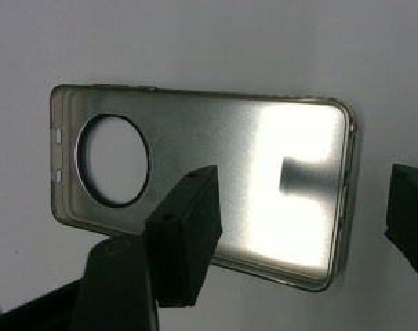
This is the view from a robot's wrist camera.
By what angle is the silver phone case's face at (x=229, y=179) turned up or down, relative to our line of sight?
9° down.
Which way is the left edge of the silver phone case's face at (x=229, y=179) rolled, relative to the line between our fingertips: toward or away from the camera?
Away from the camera.
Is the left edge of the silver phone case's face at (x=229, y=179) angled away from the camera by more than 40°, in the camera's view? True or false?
False.
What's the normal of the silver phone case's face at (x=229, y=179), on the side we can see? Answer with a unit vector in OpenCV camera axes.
[-0.58, 0.09, -0.81]
